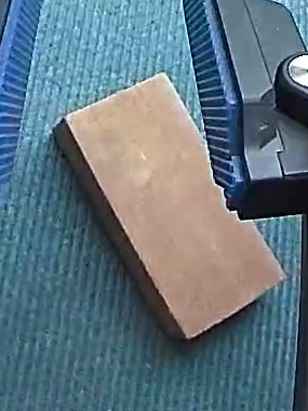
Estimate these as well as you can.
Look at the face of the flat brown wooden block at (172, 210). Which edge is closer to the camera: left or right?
the left edge
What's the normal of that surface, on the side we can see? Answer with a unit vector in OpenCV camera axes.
(0.20, -0.11, -0.97)
